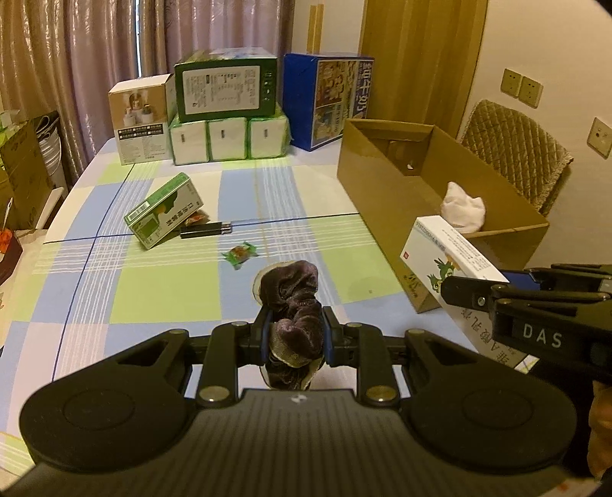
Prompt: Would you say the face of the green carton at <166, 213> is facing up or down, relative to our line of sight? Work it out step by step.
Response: Normal (right, down, forward): [0.71, 0.48, -0.51]
Result: down

